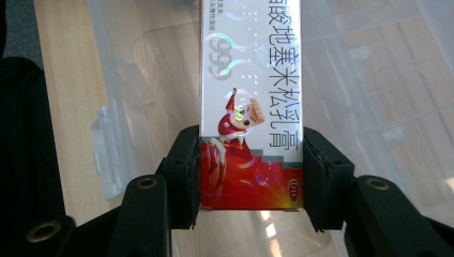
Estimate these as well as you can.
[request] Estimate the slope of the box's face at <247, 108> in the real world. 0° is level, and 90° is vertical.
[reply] 9 degrees
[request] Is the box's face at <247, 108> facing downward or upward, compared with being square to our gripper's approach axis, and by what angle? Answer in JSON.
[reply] {"direction": "up", "degrees": 22}
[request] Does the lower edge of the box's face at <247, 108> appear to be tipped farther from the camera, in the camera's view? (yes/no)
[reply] no
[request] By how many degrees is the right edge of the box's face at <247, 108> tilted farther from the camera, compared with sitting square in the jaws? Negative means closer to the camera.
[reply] -1
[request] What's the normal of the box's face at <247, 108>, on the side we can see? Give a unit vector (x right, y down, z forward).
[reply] x=-0.01, y=-0.09, z=-1.00
